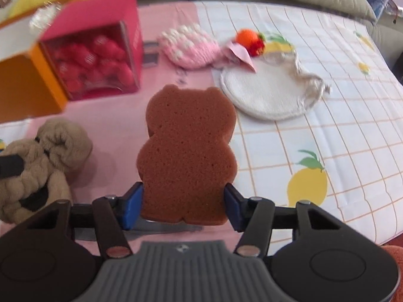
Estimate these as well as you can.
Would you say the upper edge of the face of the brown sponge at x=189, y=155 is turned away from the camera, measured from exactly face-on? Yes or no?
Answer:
Yes
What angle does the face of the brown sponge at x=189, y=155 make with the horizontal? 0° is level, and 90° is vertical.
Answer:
9 deg
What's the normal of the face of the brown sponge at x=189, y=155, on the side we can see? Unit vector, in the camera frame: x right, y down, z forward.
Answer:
x=0.02, y=-0.34, z=-0.94
